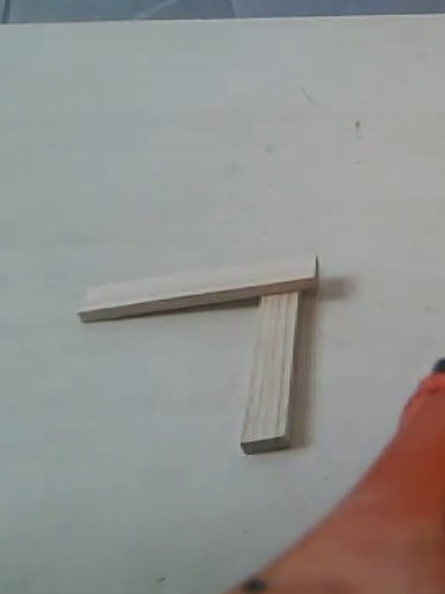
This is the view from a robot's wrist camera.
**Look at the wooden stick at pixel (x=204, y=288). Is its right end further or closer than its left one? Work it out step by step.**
Ends: right (x=318, y=270); left (x=78, y=308)
Axis, left to right (right, down, forward): x=0.94, y=-0.14, z=-0.31
Result: Closer.

